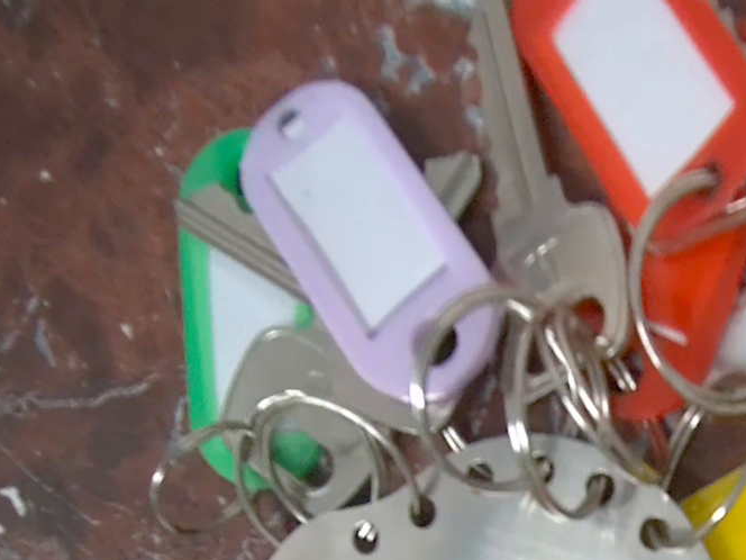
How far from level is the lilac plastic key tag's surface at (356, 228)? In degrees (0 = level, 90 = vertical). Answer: 5°.
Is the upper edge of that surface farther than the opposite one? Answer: Yes.
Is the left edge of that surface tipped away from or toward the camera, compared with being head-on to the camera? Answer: Away.
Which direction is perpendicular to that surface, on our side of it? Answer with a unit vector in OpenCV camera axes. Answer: (-0.51, -0.41, -0.76)
